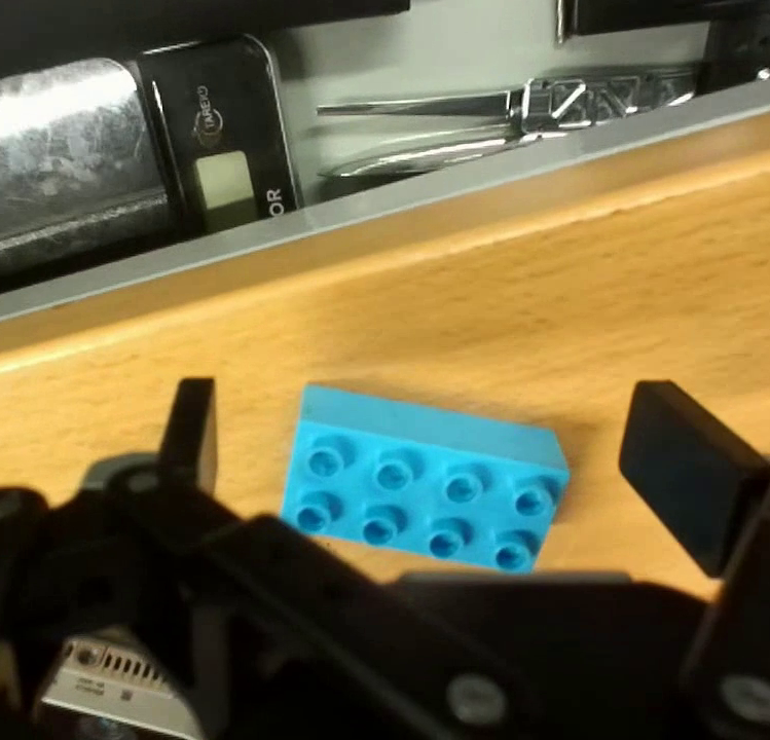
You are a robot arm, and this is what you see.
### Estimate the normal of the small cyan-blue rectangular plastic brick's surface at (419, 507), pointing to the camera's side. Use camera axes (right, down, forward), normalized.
[0.01, 0.41, -0.91]

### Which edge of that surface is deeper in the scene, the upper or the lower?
the lower edge

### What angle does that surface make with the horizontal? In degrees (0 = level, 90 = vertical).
4 degrees

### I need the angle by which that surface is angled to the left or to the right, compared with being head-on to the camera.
to the right by 3 degrees

